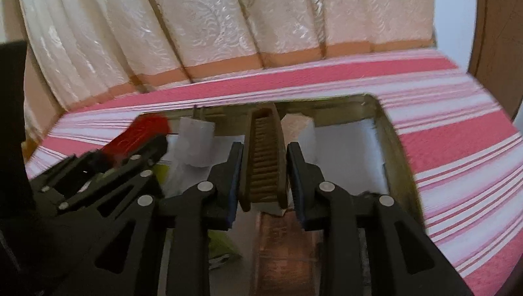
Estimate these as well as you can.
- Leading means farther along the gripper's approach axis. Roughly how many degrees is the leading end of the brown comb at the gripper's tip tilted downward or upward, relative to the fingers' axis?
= Upward by 21 deg.
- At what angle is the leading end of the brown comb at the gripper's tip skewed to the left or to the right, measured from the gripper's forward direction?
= To the left by 1 deg.
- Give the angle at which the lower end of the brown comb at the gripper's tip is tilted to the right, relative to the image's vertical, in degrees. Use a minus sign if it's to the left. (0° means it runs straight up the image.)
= 1
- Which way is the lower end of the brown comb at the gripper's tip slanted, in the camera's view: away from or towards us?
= Towards us.
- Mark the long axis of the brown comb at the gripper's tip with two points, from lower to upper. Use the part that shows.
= (264, 211) and (262, 104)
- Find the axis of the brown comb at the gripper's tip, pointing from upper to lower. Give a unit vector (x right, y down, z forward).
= x=0.00, y=0.77, z=-0.64
